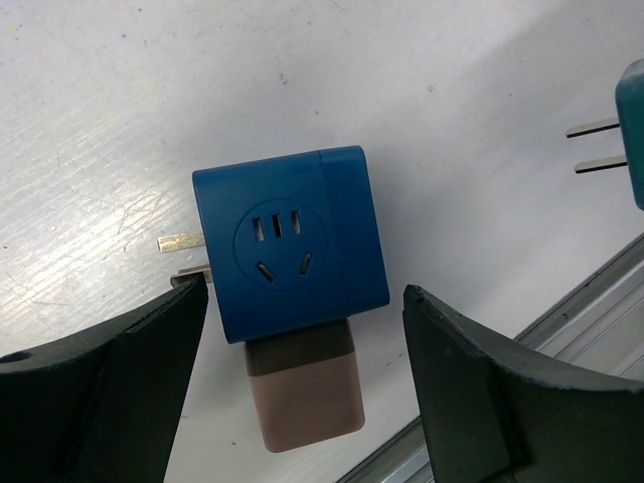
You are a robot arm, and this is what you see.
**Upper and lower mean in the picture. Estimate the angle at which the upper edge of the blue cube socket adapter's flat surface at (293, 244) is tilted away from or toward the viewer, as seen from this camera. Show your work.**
Normal (right, down, forward): x=0.17, y=0.05, z=-0.98
Result: toward the viewer by 3 deg

